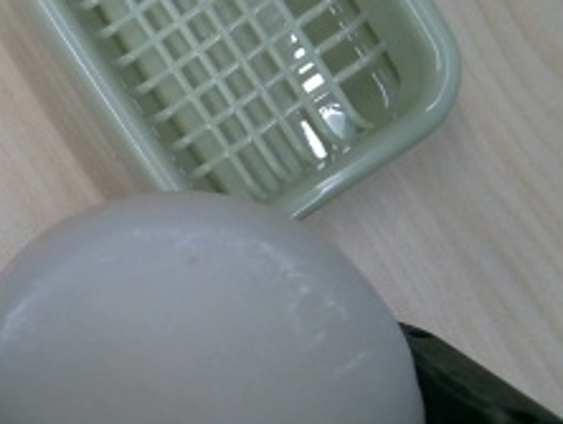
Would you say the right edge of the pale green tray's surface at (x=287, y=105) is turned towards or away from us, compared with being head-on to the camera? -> Away.
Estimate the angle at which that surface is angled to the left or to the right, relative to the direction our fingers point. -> Left by 8 deg.
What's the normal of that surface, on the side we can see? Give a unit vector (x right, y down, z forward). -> x=0.17, y=0.00, z=-0.99
